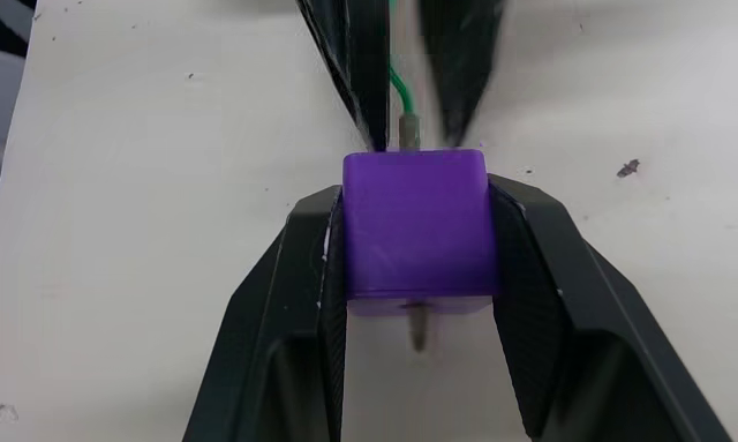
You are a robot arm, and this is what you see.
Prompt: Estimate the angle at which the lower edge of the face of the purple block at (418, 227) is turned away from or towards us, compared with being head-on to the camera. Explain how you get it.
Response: Normal (right, down, forward): [-0.03, -0.31, -0.95]
Result: Towards by 17°

